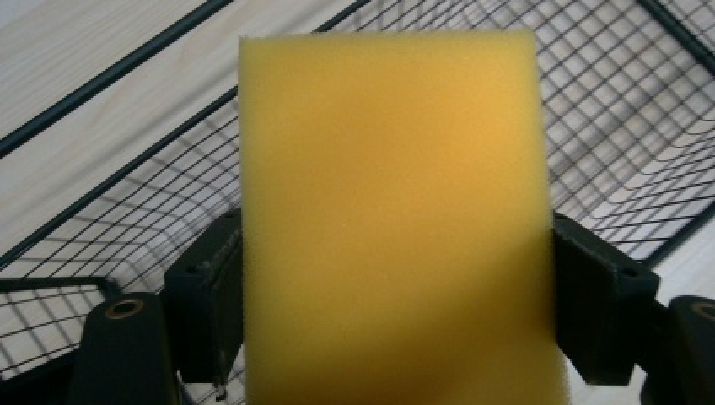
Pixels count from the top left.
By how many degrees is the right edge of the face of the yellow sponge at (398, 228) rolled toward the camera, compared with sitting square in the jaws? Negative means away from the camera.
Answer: -1
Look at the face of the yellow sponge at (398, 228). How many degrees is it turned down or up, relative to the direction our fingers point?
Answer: 20 deg up
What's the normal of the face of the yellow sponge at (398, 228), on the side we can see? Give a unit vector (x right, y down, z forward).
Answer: x=0.03, y=-0.04, z=-1.00
